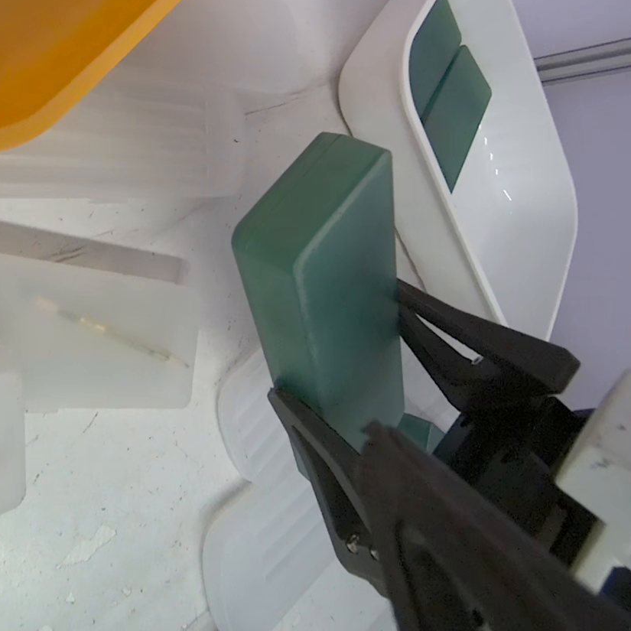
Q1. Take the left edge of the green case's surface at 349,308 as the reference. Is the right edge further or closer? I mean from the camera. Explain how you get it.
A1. Normal (right, down, forward): (0.79, 0.43, -0.45)
Result: further

